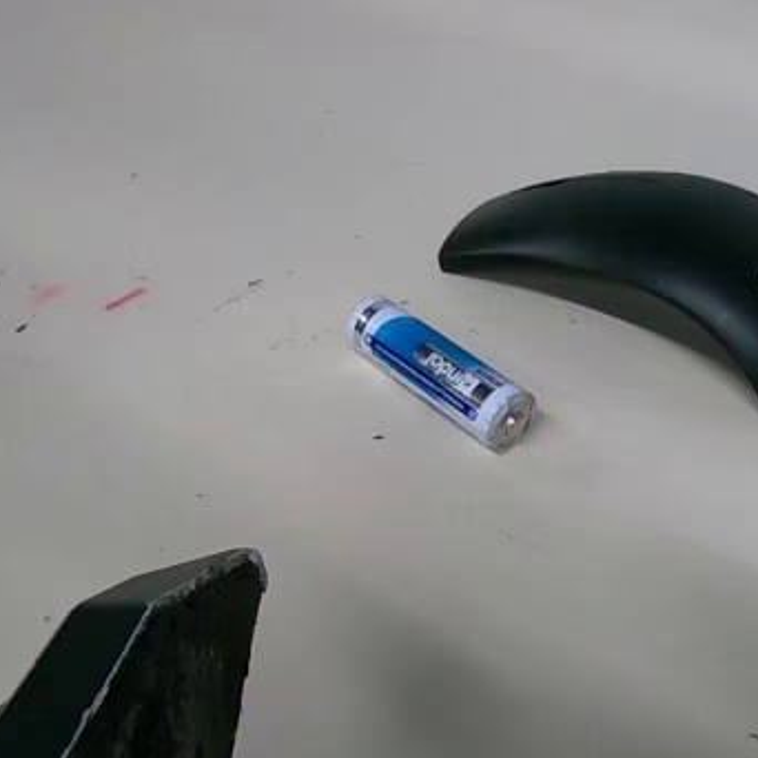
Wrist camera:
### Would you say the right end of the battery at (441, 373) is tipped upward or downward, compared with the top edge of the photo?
down

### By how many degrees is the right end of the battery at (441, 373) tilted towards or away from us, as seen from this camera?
38 degrees towards

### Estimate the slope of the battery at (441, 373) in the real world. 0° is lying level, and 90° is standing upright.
2 degrees

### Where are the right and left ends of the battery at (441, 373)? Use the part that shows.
(524, 433) and (354, 311)

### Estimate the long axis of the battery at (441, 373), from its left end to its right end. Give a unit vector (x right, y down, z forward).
(0.61, 0.46, -0.65)

